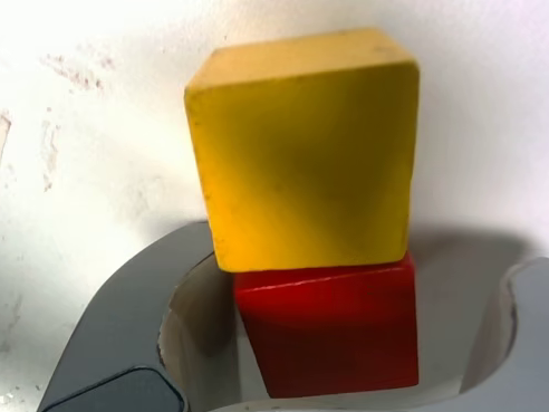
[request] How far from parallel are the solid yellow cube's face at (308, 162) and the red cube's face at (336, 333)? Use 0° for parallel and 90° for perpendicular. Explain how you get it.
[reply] Normal (right, down, forward): [0.01, 0.44, -0.90]
Other normal: [0.00, 0.45, -0.89]
Result: 1 deg
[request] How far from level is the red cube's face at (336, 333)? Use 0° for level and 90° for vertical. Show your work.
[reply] Normal (right, down, forward): [0.00, 0.45, -0.89]
Up: [-0.01, 0.46, -0.89]
Result: 1 deg
